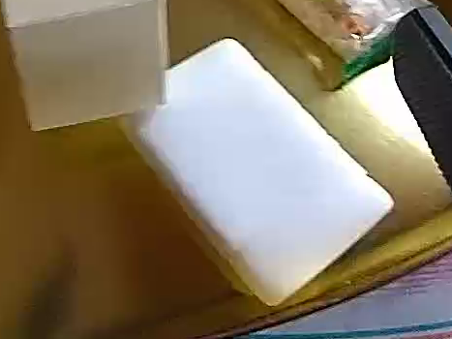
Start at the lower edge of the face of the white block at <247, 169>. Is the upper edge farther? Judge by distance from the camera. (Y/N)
Y
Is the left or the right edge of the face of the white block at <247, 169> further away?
Right.
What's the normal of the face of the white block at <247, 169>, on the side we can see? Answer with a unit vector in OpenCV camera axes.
x=0.15, y=-0.33, z=-0.93
